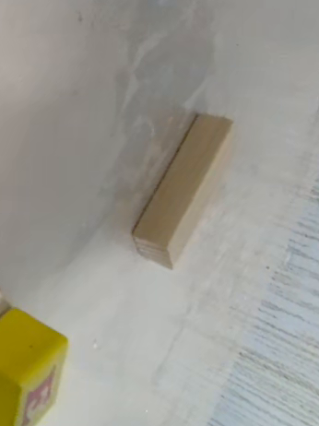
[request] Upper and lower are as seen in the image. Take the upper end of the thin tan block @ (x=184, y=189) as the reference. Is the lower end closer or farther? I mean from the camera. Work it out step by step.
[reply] Ends: lower (x=150, y=260); upper (x=218, y=115)
Axis, upper to lower (right, down, forward): (-0.39, 0.88, -0.28)
Result: Closer.
